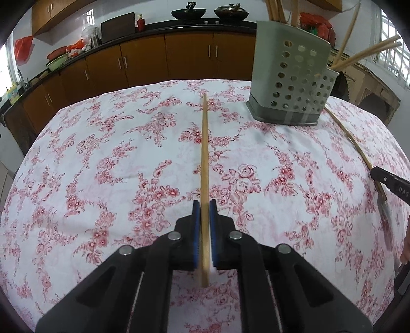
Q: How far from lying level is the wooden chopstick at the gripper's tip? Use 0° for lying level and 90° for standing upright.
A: 4 degrees
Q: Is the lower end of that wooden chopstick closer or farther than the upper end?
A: closer
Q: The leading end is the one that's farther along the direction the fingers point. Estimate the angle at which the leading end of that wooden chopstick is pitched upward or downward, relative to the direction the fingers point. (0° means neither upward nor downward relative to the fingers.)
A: up by 33 degrees
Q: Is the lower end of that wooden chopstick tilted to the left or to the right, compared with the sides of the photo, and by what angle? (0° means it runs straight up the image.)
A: 0 degrees
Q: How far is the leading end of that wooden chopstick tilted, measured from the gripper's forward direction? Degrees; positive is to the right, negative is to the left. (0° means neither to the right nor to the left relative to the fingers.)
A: 0
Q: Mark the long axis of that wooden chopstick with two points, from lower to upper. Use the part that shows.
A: (205, 287) and (204, 93)
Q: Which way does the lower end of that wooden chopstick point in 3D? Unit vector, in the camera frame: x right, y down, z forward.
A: [0.00, 0.74, -0.67]
